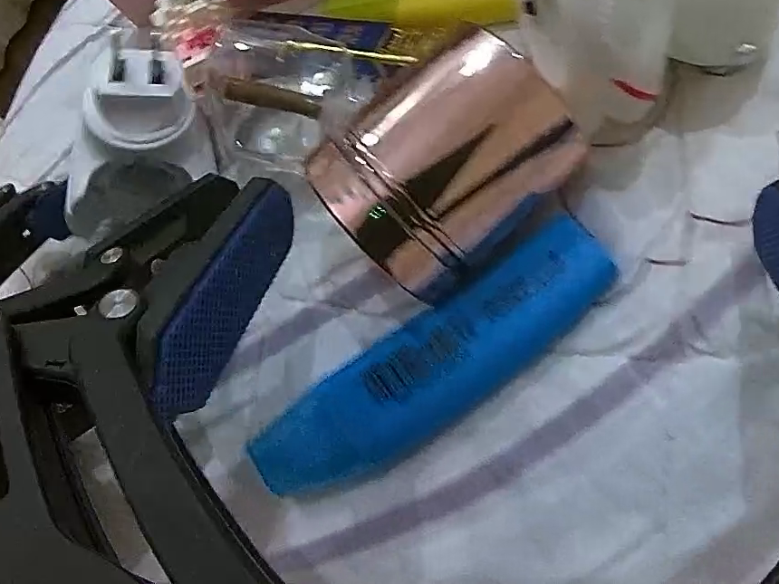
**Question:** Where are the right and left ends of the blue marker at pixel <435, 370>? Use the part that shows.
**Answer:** <597, 238> and <263, 482>

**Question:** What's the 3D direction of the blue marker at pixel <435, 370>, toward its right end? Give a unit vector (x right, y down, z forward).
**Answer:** (0.78, -0.61, -0.15)

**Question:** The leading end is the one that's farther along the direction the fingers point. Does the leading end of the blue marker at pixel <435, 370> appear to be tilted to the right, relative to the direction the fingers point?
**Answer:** Yes

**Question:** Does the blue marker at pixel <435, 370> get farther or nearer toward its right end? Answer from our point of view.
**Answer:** Nearer

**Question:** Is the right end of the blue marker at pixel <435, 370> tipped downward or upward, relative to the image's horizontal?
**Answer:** Upward

